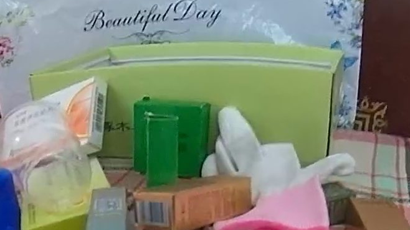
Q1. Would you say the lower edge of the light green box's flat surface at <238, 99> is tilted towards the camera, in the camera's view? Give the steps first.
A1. Normal (right, down, forward): (-0.31, 0.28, -0.91)
Result: nope

